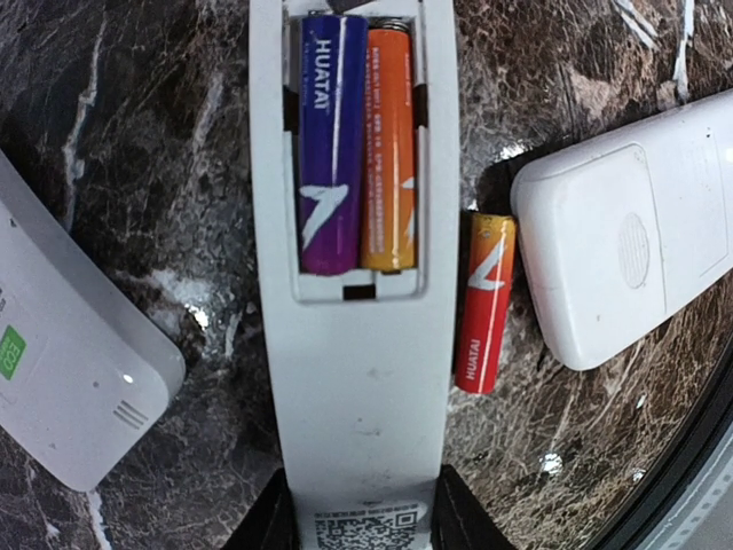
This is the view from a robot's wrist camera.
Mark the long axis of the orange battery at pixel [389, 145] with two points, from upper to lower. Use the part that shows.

[389, 20] and [387, 271]

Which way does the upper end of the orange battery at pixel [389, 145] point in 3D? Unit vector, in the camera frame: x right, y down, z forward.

x=0.01, y=-0.97, z=-0.25

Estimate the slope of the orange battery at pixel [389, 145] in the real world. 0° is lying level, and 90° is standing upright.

1°

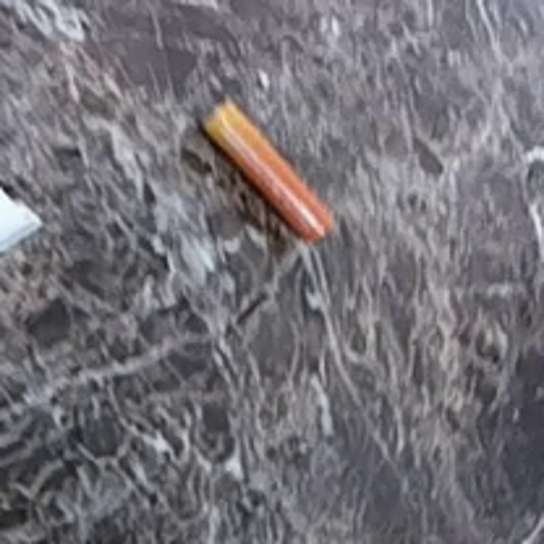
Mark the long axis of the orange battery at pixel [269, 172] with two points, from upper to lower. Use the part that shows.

[212, 111] and [324, 235]

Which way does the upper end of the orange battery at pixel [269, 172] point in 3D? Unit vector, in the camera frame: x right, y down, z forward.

x=-0.64, y=-0.73, z=-0.25

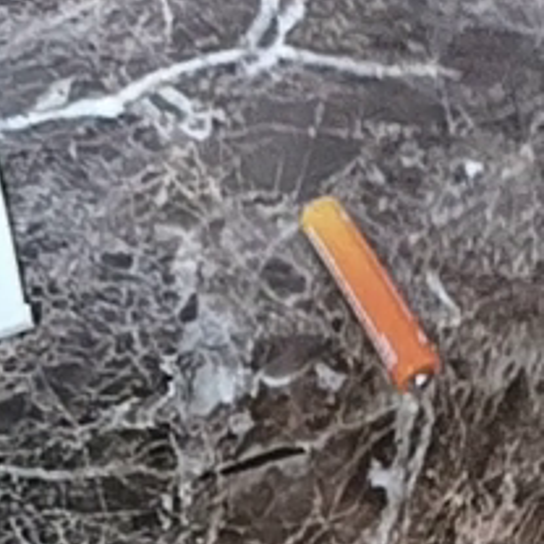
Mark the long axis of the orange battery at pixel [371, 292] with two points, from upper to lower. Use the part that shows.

[311, 203] and [426, 384]

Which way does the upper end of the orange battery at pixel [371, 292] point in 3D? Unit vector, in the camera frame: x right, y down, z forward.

x=-0.46, y=-0.72, z=0.53

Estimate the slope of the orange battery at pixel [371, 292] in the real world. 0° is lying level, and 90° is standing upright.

0°

